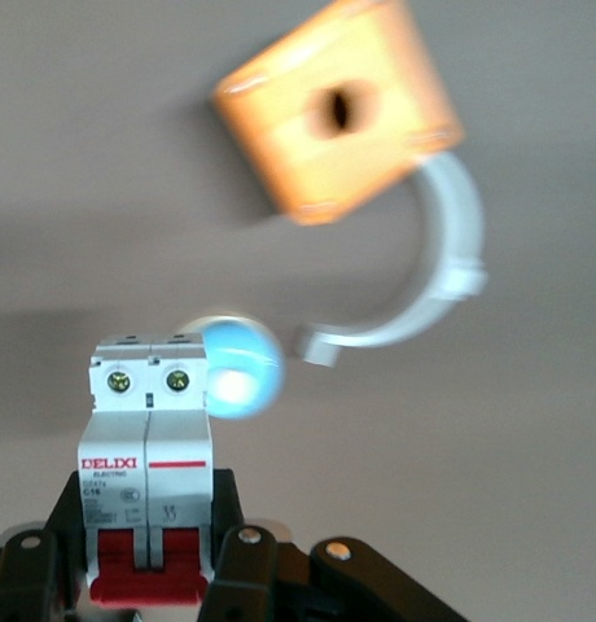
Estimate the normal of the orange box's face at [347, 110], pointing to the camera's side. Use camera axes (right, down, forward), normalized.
x=0.25, y=0.32, z=-0.91

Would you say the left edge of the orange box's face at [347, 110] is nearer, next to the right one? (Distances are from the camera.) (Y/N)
Y

